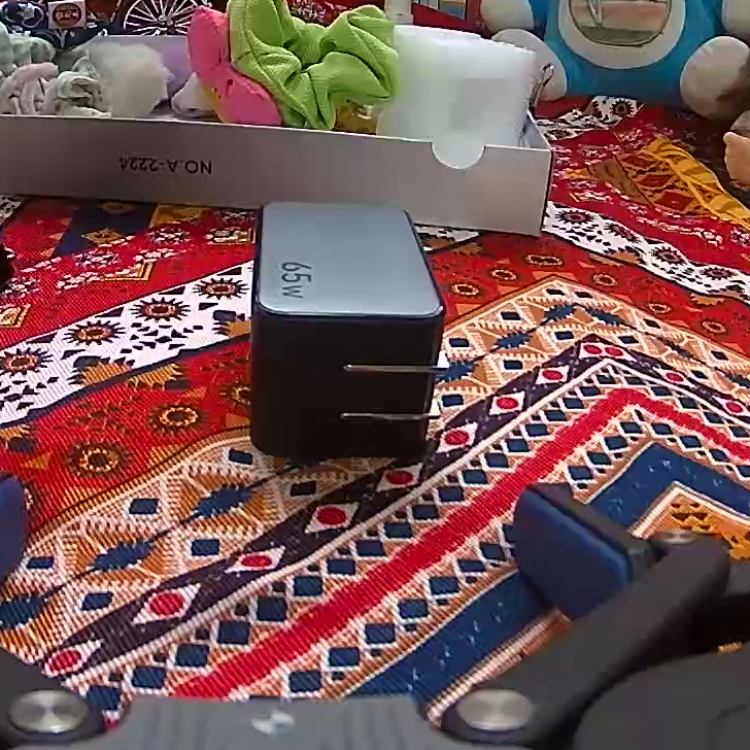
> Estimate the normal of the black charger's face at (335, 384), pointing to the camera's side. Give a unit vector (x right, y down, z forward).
x=0.13, y=0.49, z=-0.86
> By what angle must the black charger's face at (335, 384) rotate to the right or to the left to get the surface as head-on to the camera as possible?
Turn it 5° left
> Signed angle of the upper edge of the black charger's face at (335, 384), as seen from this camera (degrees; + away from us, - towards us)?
-30
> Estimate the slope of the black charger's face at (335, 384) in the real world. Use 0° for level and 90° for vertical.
85°
